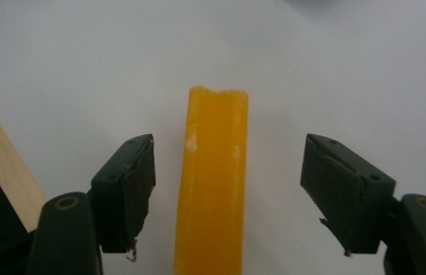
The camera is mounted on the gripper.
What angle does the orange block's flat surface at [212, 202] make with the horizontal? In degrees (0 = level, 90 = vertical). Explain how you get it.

Normal (right, down, forward): x=0.02, y=-0.19, z=-0.98
Up: x=0.00, y=-0.21, z=-0.98
Result: 1 deg

